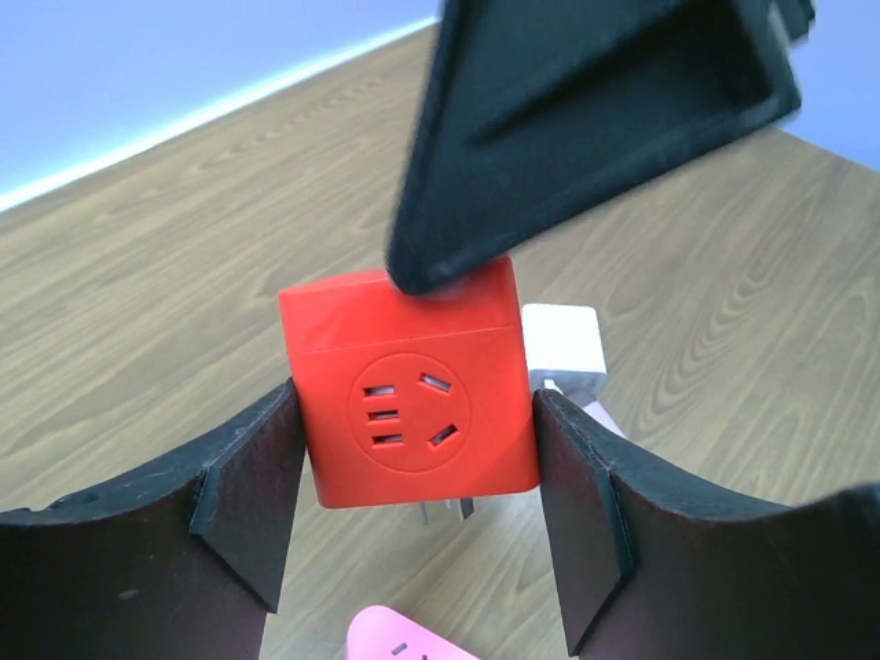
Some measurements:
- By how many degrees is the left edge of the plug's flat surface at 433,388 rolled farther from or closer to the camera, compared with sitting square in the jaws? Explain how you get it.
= Normal (right, down, forward): [-0.10, 0.15, -0.98]
Line between the fingertips: [1.00, -0.01, -0.01]
Result: 5° farther.
